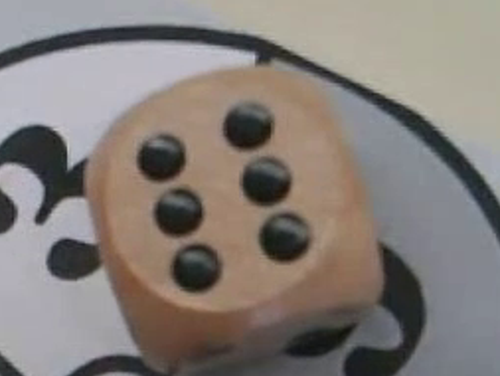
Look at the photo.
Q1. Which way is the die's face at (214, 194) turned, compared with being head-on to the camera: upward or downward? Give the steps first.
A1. Normal (right, down, forward): (-0.02, -0.29, -0.96)
Result: up

